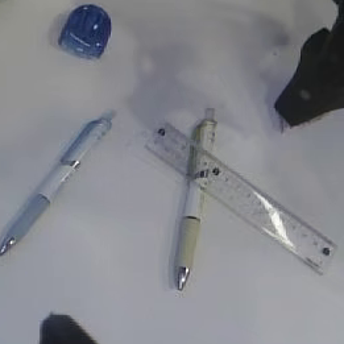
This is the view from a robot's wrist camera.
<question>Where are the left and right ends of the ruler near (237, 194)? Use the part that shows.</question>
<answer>(151, 134) and (333, 260)</answer>
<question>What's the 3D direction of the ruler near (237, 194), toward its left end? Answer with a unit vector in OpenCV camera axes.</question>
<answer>[-0.79, -0.59, -0.17]</answer>
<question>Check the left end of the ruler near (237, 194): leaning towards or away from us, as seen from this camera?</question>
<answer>towards</answer>
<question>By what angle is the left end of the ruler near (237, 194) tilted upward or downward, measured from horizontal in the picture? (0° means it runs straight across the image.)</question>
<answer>up by 35 degrees</answer>
